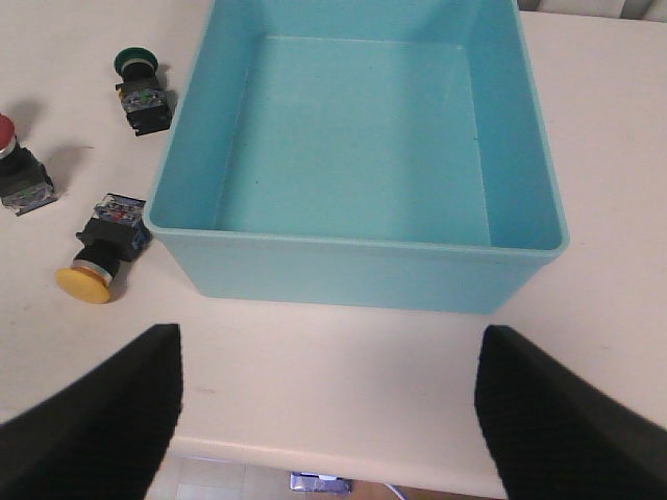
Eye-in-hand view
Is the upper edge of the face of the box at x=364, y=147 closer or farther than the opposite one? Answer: Farther
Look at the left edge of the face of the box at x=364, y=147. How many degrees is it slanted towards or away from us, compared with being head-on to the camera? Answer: 4° towards
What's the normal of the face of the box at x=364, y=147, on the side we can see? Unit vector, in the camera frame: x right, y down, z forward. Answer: x=0.01, y=-0.51, z=-0.86
